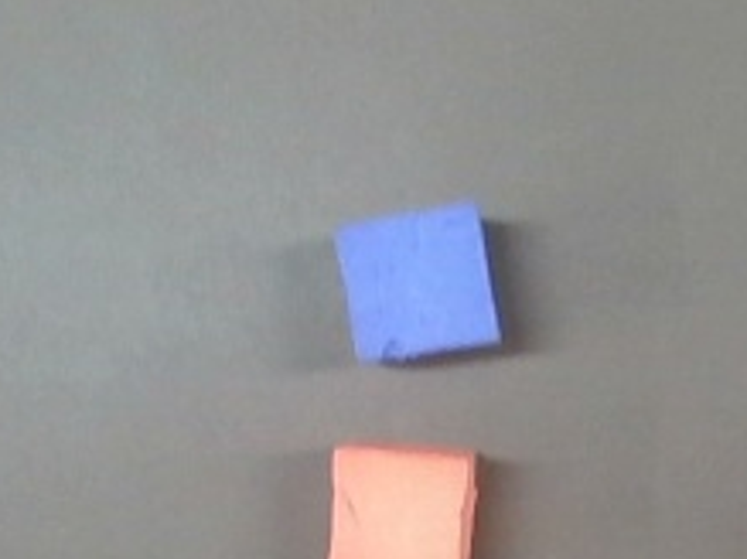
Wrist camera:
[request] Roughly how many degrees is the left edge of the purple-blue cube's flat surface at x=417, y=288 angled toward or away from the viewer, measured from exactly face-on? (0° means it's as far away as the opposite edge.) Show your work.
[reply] Normal (right, down, forward): (-0.10, -0.02, -1.00)
Result: Away from the viewer by 4°.
